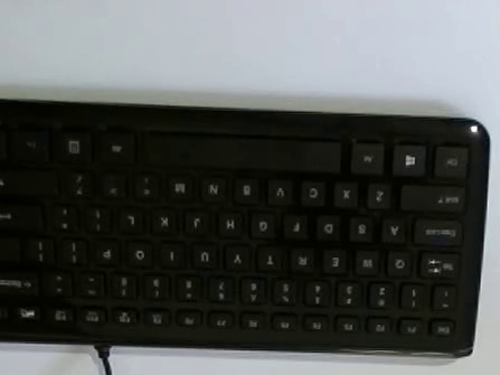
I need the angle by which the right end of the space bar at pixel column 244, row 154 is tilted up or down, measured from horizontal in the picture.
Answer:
3° down
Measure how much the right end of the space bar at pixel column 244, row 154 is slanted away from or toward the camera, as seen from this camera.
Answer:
4° toward the camera
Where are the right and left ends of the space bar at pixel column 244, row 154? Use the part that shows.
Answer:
column 341, row 158 and column 144, row 149
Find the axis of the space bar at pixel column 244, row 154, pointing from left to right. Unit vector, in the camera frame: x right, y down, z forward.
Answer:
[1.00, 0.03, -0.07]
